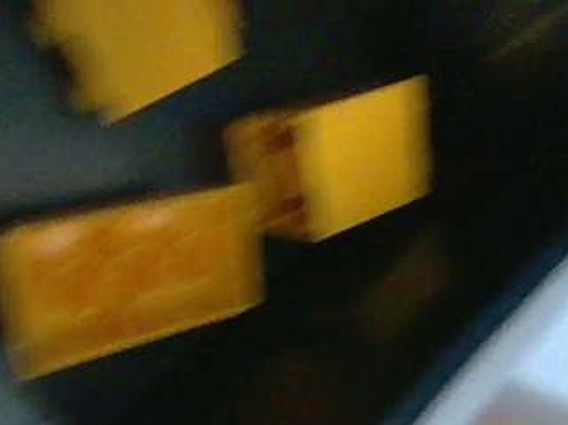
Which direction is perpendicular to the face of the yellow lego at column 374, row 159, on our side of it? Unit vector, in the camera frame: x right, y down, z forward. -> [0.62, 0.07, -0.78]
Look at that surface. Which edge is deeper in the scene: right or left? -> the right edge
